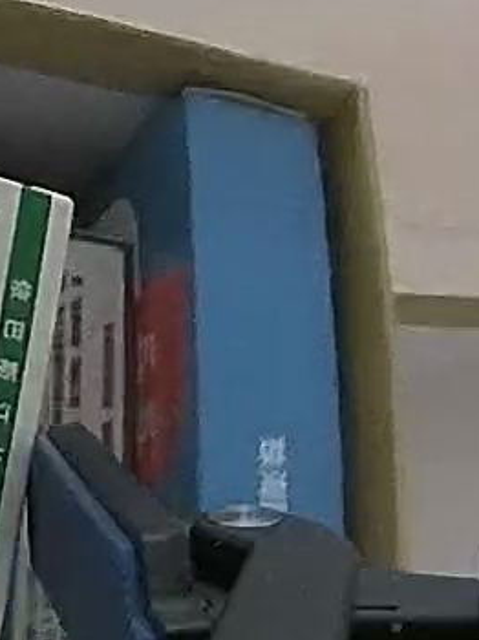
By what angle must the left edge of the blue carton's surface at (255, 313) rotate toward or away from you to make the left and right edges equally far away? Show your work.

Normal (right, down, forward): x=0.44, y=-0.34, z=-0.83
Result: turn it 28° away from me

